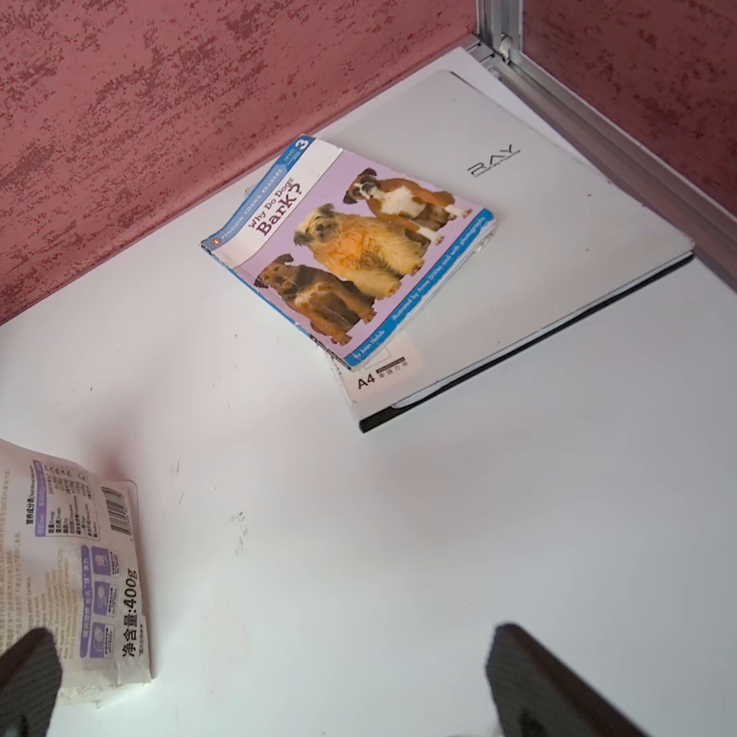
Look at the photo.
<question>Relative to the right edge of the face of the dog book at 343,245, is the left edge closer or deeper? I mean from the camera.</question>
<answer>deeper</answer>
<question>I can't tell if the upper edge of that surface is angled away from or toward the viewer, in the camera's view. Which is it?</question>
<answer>away</answer>
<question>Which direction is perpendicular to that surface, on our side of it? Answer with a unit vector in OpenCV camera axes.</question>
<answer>(-0.27, -0.44, -0.86)</answer>
